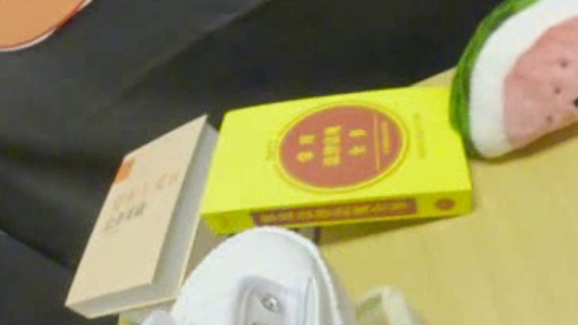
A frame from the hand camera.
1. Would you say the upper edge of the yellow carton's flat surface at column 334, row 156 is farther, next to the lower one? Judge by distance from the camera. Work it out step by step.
Normal (right, down, forward): (-0.26, -0.65, -0.71)
Result: yep
